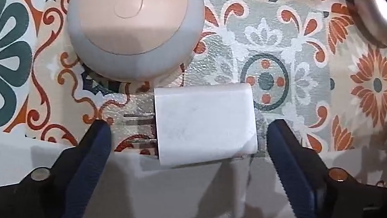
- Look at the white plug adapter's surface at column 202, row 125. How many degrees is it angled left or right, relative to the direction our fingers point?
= right by 7 deg
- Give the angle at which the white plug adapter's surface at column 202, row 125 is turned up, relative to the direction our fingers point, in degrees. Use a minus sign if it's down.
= 28
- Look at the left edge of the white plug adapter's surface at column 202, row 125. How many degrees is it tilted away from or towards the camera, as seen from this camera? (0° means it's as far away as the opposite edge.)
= towards by 10 deg
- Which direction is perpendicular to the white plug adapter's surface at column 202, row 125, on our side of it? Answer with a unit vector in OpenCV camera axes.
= x=0.14, y=-0.02, z=-0.99
